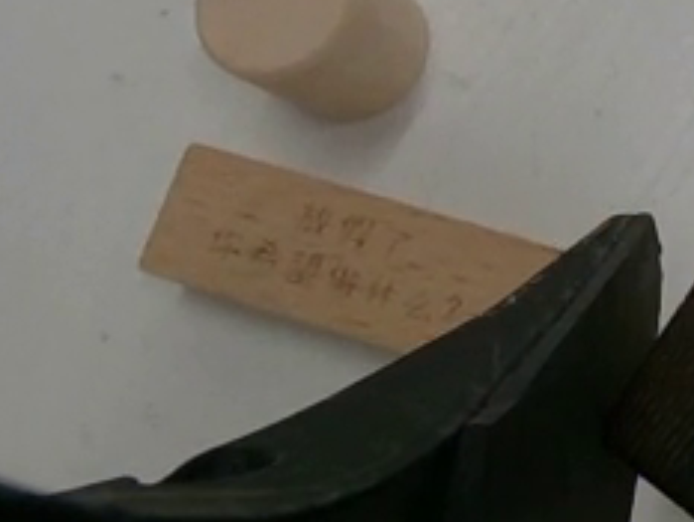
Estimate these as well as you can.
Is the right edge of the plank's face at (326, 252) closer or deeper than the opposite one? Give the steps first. Normal (right, down, forward): x=-0.47, y=-0.14, z=-0.87
Result: closer
